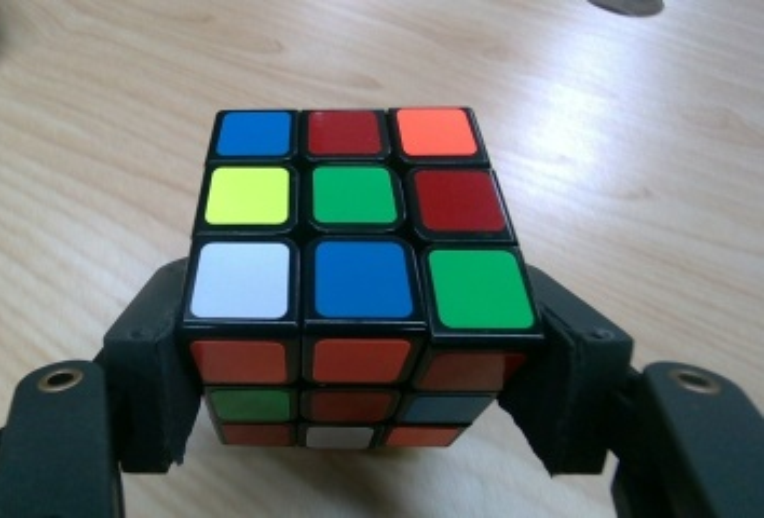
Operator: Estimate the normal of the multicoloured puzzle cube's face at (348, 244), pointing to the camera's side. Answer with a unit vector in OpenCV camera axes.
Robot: (0.14, -0.56, -0.82)
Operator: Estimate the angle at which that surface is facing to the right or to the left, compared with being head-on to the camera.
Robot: 6° to the right
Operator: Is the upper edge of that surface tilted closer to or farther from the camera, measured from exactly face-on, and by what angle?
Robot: 36° farther from the camera
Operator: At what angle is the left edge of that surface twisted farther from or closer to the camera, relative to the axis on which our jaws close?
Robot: 0°
